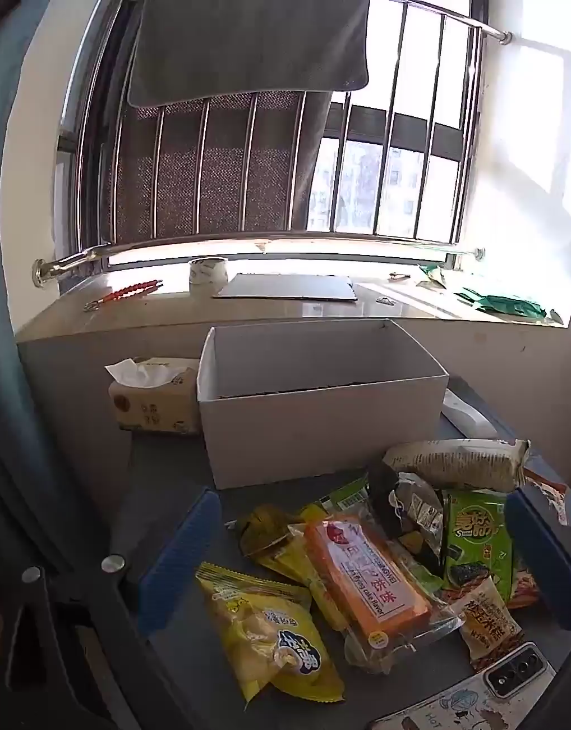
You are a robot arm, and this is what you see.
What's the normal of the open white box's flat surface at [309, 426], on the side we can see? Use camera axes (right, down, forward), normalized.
(0.19, 0.45, -0.87)
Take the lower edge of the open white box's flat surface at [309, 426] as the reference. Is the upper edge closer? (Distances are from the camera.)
yes
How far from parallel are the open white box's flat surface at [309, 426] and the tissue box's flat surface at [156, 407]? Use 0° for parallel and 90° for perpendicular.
15°
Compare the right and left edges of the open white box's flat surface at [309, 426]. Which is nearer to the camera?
left
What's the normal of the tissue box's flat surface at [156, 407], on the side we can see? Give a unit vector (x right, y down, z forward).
(-0.07, 0.44, -0.90)
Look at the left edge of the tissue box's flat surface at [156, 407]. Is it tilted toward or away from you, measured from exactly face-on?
away
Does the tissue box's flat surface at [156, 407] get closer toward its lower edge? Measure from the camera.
no
